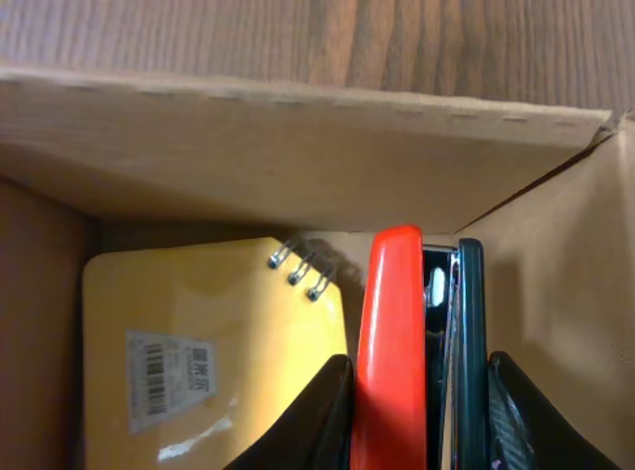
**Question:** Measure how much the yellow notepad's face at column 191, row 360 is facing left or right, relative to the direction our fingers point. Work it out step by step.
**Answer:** Normal (right, down, forward): (0.00, -0.17, -0.98)
Fingers: (0.21, -0.42, 0.88)
Result: 15° right

